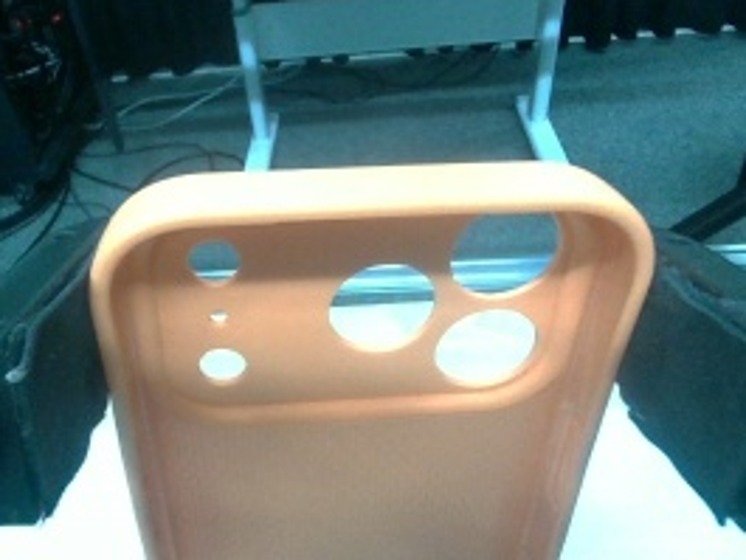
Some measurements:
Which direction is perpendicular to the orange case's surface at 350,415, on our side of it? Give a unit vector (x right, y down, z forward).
x=0.14, y=0.46, z=-0.87
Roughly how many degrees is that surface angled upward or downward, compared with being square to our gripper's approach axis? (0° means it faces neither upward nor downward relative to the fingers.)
Downward by 5°
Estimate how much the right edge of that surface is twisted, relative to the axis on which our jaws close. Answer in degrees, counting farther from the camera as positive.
2
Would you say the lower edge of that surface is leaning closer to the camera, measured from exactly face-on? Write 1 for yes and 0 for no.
0
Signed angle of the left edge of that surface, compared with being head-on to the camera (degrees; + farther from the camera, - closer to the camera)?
-8
